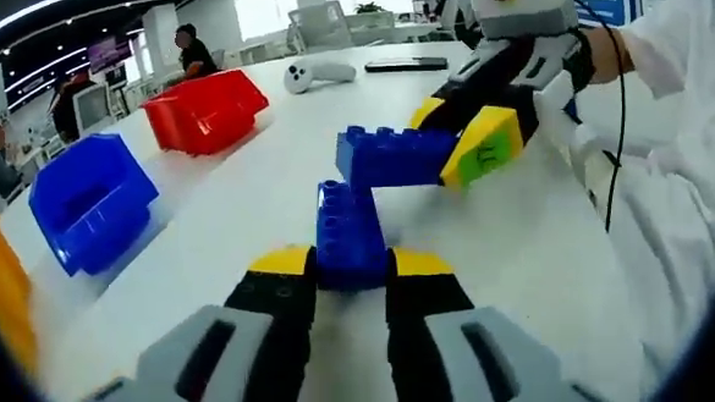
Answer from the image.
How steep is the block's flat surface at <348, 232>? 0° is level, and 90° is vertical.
8 degrees

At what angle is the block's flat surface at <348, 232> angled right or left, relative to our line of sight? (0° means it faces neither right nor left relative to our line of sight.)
left by 1 degree

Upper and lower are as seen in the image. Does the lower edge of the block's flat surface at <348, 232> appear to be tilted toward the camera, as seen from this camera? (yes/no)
yes

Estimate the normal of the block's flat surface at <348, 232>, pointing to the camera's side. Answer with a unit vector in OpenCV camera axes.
[0.01, -0.77, -0.64]

